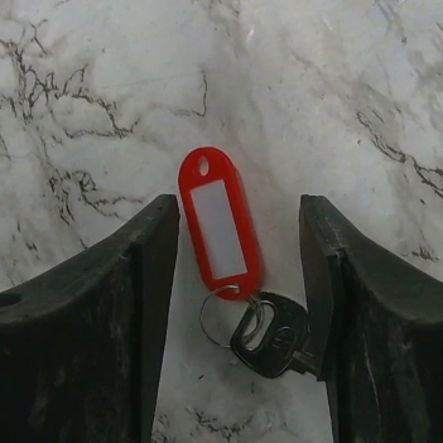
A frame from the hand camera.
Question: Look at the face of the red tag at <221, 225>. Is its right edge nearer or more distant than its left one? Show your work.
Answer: Normal (right, down, forward): x=-0.48, y=0.11, z=-0.87
Result: Nearer.

